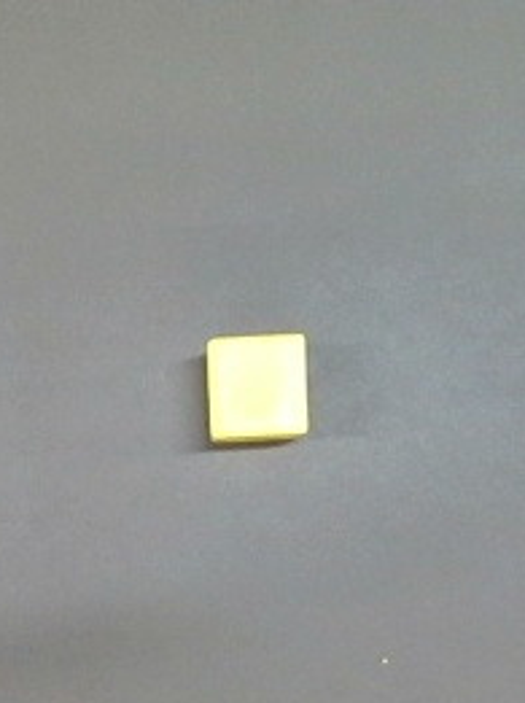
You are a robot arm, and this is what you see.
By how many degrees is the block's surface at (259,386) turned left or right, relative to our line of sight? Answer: Right by 1°
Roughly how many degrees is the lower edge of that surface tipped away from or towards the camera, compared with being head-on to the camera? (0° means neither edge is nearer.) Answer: Towards the camera by 4°
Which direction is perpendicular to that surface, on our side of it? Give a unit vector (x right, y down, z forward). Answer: x=0.02, y=-0.11, z=-0.99
